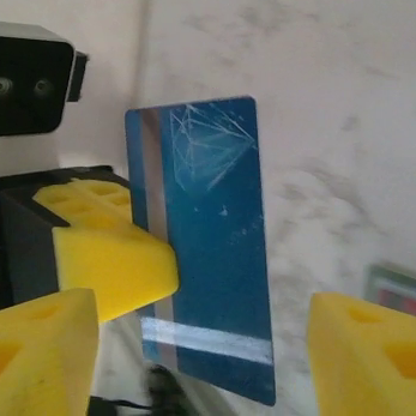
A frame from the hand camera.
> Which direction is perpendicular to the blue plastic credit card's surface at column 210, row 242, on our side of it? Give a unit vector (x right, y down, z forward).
x=-0.67, y=0.17, z=-0.72
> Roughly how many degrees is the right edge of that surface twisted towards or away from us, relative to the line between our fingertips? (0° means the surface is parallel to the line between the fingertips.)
towards by 43°
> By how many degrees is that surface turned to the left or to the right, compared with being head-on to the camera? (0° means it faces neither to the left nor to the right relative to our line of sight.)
left by 43°
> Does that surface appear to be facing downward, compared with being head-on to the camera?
yep
